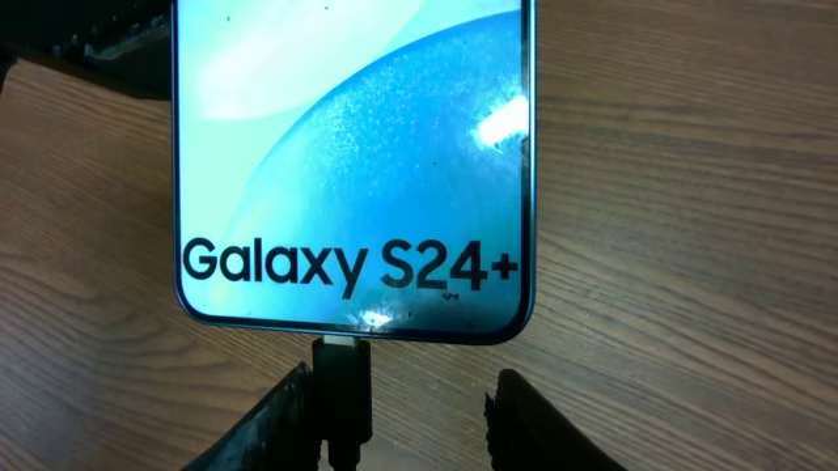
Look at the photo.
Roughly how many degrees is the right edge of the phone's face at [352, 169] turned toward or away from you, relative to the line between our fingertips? toward me by 13°
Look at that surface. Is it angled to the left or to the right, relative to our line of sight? to the left
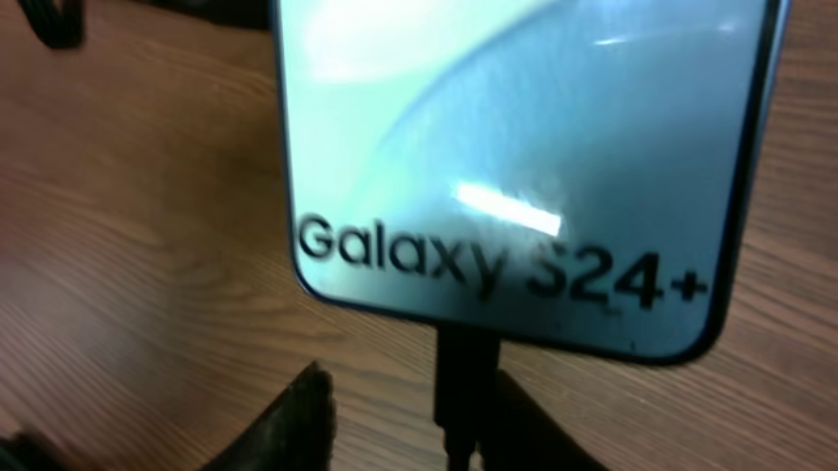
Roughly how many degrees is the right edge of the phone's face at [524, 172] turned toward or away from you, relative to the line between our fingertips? toward me by 21°
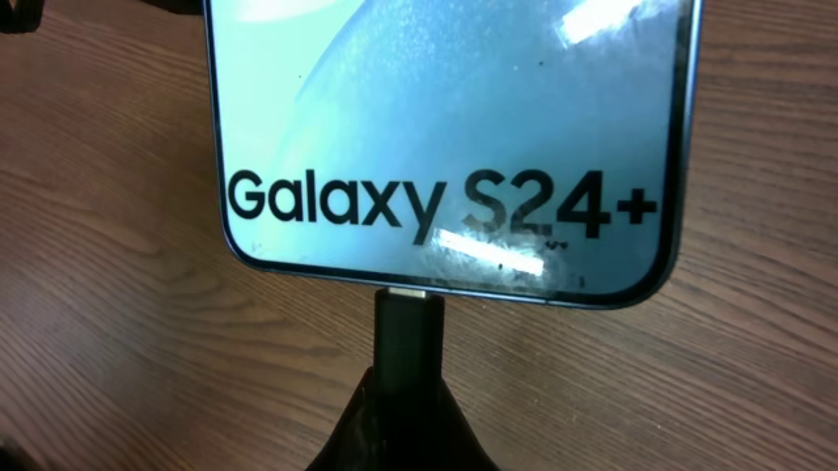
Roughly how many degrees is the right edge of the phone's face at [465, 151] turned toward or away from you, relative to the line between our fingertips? toward me by 15°
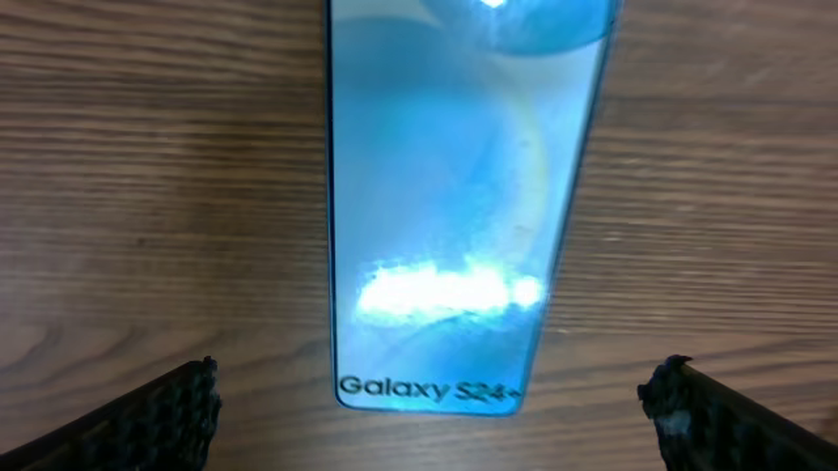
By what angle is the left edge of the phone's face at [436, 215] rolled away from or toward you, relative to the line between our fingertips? away from me by 1°
